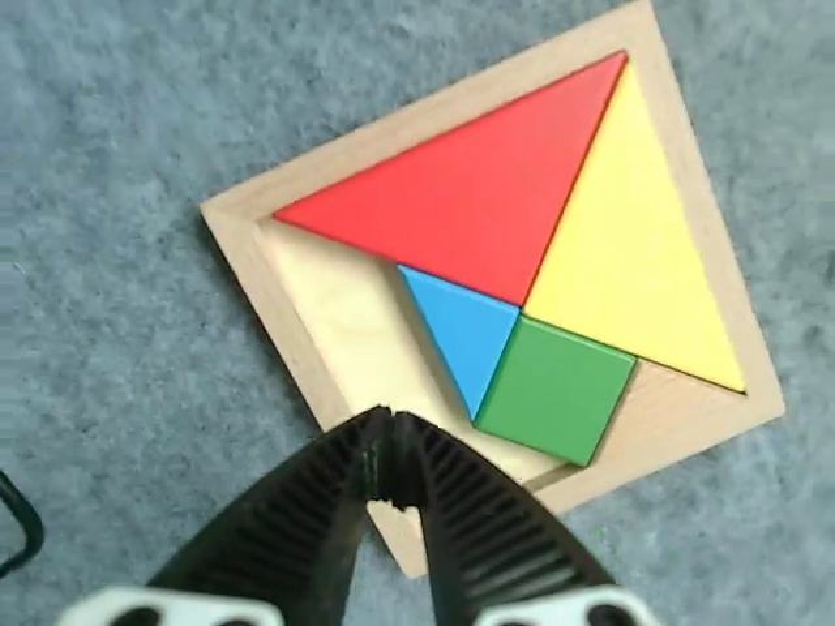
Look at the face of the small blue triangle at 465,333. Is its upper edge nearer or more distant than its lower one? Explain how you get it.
Normal (right, down, forward): x=0.04, y=0.22, z=-0.97
Result: Nearer

